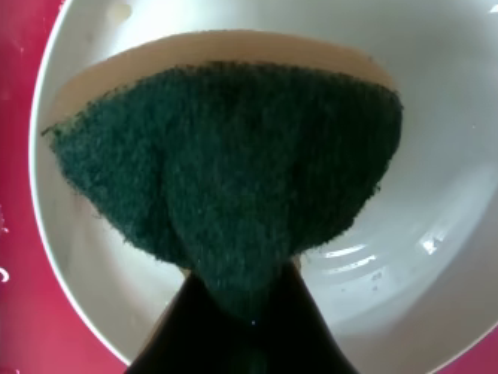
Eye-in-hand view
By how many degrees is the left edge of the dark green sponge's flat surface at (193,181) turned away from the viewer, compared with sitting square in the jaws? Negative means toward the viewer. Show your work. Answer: Normal (right, down, forward): x=-0.06, y=0.36, z=-0.93
Line between the fingertips: x=1.00, y=0.01, z=0.01
Result: 4
